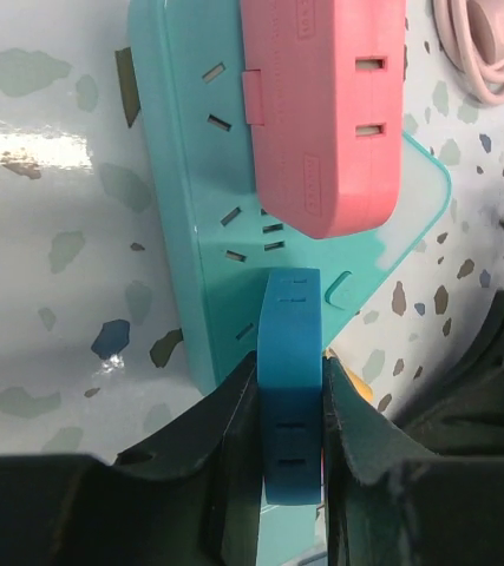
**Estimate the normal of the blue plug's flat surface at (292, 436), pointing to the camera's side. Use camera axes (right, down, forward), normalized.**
(-0.09, 0.25, -0.96)

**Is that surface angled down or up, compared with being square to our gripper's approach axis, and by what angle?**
up by 33°

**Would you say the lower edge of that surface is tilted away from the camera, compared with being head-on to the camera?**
yes

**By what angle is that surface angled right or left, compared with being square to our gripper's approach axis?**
right by 3°

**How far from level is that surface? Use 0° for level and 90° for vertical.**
36°

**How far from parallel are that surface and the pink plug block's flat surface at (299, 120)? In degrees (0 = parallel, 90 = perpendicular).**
58°

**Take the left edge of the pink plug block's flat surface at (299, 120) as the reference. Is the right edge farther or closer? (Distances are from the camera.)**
closer

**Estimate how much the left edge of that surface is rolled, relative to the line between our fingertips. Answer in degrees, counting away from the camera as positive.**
55

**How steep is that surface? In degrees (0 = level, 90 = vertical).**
86°

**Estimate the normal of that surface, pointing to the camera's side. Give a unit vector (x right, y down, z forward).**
(-0.88, 0.26, -0.41)

